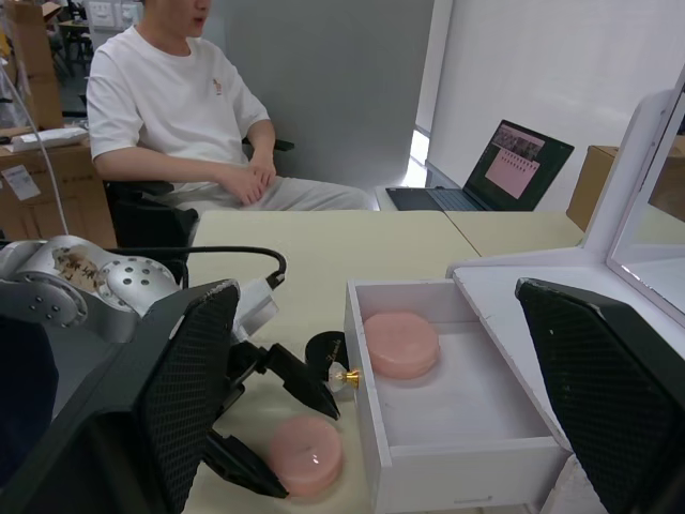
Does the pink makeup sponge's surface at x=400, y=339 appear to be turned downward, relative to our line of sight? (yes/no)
no
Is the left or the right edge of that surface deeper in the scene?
the right edge
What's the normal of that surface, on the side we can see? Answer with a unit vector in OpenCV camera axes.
x=0.09, y=-0.82, z=-0.56
